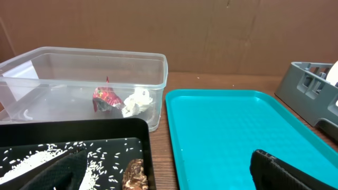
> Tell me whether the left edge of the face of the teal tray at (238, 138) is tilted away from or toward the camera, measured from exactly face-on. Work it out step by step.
Normal (right, down, forward): (0.08, -0.86, -0.51)
Result: toward
